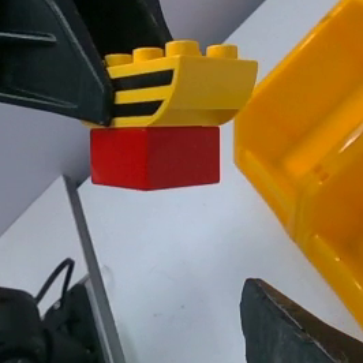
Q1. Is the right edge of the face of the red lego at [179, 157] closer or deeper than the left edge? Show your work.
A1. Normal (right, down, forward): x=0.59, y=0.11, z=-0.80
Result: deeper

